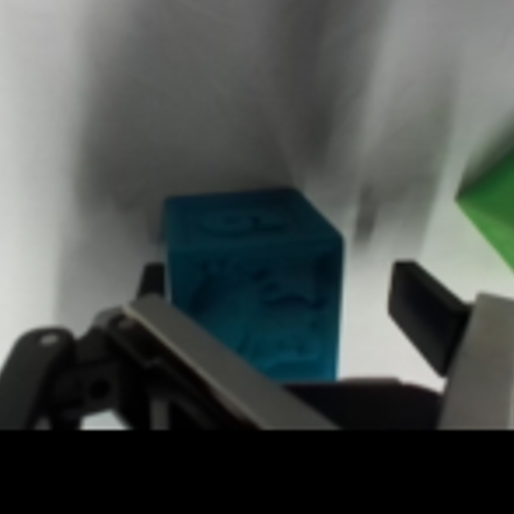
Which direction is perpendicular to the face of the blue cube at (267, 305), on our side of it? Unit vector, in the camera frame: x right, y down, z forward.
[0.19, 0.24, -0.95]

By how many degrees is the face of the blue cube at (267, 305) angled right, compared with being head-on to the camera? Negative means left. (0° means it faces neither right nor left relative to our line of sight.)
13

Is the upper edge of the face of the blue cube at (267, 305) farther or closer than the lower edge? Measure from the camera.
Closer

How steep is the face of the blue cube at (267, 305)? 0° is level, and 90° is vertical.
9 degrees

